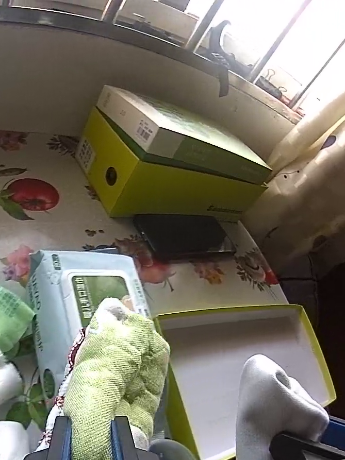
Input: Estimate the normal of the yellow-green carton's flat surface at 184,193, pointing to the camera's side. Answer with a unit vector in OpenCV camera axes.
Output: [0.44, 0.75, -0.49]
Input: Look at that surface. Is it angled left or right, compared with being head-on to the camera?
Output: Right.
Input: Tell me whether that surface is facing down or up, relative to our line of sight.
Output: Down.
